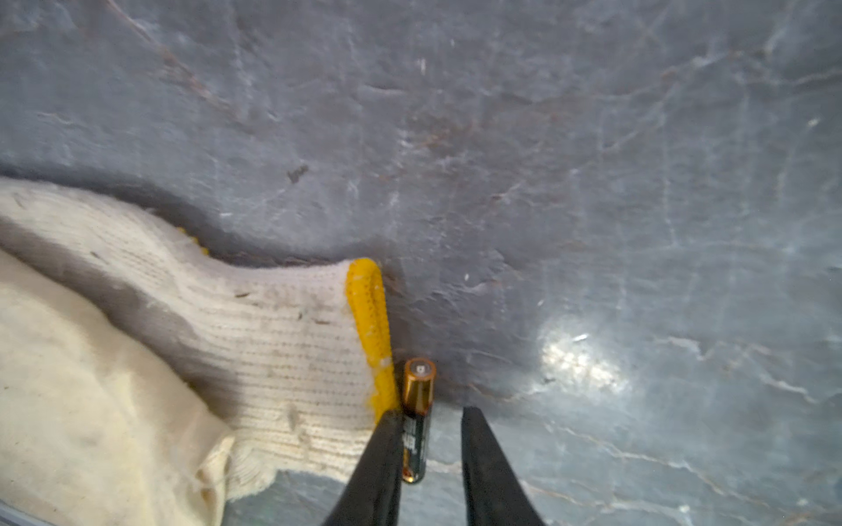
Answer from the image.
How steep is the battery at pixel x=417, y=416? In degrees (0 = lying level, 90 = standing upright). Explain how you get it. Ends: upper x=422, y=358; lower x=413, y=483
Axis, lower to upper (right, down, forward): (0.07, -0.97, -0.25)
Up: (-0.14, 0.32, -0.94)
Result: 5 deg
